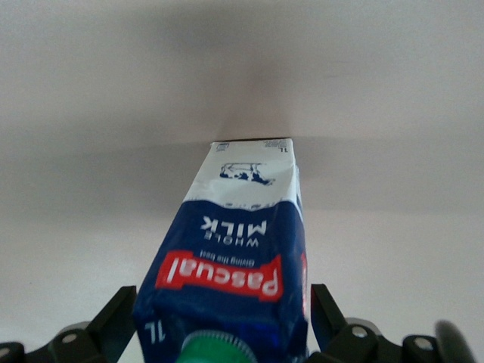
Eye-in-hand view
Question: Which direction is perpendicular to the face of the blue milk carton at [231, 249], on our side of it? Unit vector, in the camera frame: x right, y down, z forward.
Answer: x=-0.03, y=-0.86, z=-0.52

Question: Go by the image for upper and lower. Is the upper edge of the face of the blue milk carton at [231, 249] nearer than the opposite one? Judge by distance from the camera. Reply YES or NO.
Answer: NO

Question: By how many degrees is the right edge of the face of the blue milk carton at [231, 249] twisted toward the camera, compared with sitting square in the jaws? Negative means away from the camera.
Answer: 1

